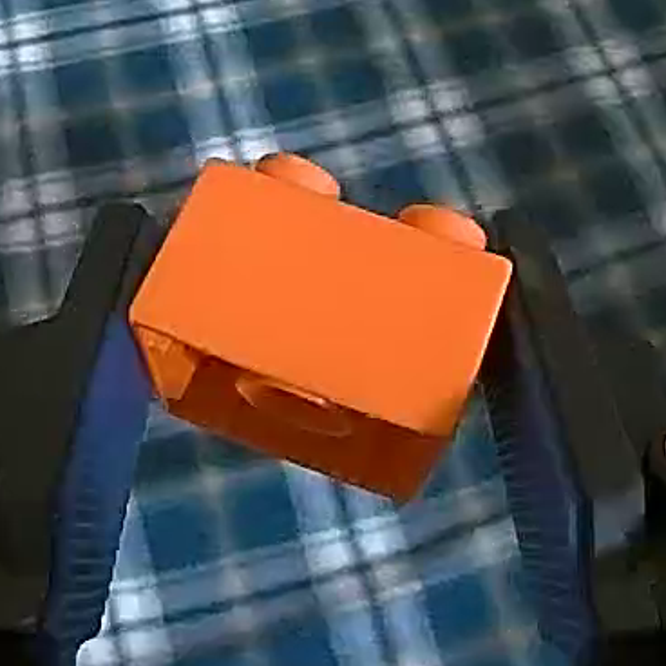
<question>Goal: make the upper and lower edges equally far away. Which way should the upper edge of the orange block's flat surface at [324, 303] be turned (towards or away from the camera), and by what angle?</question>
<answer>Turn it 20° towards the camera.</answer>
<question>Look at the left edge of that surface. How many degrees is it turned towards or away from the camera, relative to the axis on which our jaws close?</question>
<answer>5° towards the camera.</answer>
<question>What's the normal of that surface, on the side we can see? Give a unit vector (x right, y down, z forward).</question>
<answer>[0.11, -0.32, -0.94]</answer>
